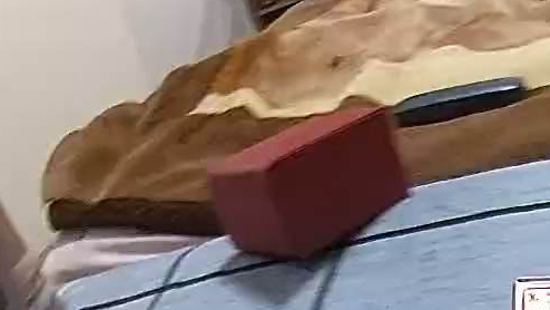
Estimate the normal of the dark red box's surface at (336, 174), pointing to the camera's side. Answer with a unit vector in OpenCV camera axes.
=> (0.45, -0.04, -0.89)
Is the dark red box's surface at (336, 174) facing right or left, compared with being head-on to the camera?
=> Right
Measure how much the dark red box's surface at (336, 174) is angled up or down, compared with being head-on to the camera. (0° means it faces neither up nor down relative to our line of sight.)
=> Up by 1 degree
